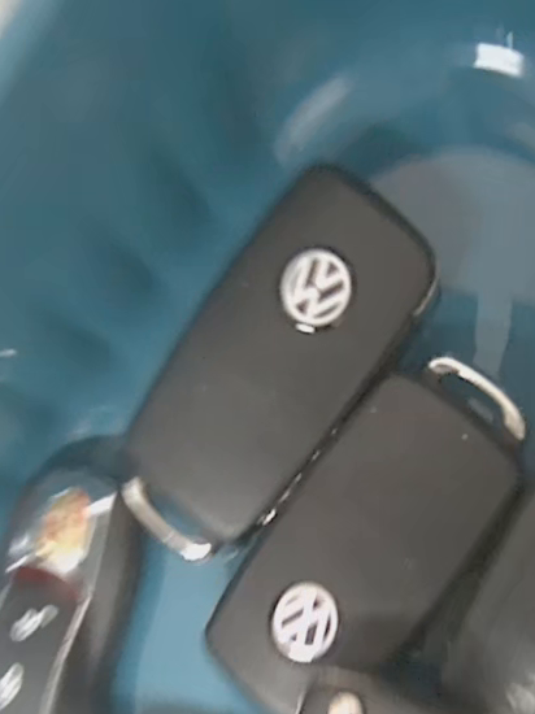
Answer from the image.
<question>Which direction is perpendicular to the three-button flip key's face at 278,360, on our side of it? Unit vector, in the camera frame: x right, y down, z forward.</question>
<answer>[-0.23, -0.16, -0.96]</answer>
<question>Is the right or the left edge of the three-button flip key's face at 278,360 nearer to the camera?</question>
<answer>The right edge</answer>
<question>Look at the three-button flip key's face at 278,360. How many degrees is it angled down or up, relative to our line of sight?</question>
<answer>Up by 9°</answer>
